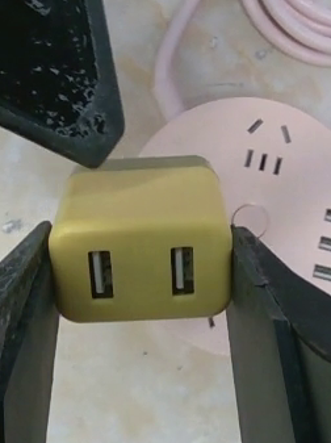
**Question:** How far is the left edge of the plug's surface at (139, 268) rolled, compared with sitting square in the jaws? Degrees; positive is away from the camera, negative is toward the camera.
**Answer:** 0

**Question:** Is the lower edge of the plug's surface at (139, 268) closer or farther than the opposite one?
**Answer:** Farther

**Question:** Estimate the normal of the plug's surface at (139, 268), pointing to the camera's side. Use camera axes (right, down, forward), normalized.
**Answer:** [0.01, 0.28, -0.96]

